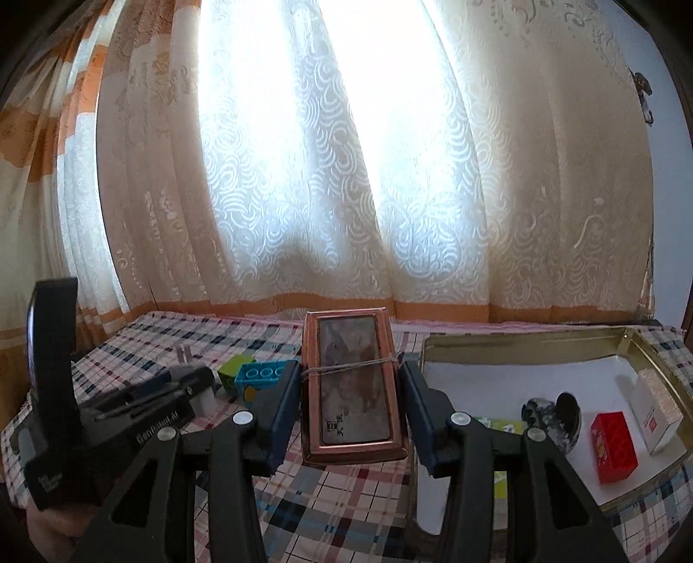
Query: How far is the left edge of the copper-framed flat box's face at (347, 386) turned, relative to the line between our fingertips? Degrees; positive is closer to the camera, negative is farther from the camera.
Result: -3
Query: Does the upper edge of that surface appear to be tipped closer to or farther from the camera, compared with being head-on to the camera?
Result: Farther.
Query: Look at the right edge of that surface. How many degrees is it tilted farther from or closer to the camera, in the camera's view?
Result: 3° closer.
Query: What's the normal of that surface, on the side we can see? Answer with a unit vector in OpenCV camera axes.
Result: [-0.05, -0.71, -0.71]
